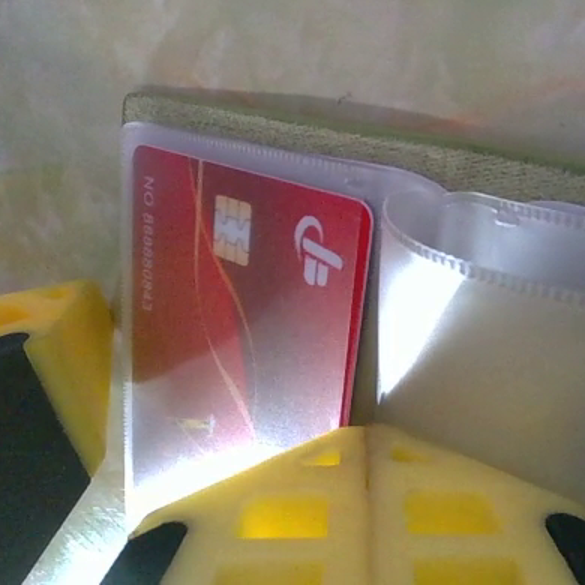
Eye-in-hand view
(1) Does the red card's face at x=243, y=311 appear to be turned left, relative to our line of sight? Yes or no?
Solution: Yes.
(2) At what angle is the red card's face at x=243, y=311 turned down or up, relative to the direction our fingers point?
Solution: Up by 15°.
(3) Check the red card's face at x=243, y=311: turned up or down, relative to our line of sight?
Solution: Down.
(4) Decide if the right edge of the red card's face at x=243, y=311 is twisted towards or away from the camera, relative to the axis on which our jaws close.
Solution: Towards.
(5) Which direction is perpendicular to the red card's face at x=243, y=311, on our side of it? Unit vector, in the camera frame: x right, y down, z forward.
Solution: x=-0.64, y=0.24, z=-0.73
